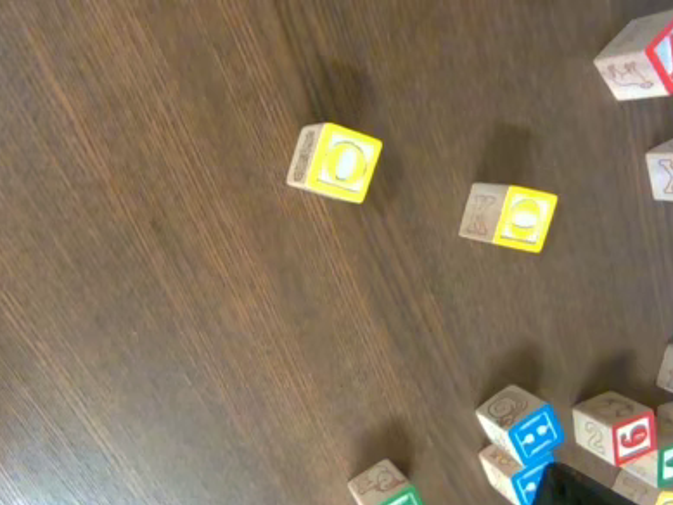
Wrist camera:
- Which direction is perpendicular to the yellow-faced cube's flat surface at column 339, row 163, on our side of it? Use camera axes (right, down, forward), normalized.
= [0.38, 0.17, -0.91]
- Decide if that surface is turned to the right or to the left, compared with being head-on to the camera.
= To the right
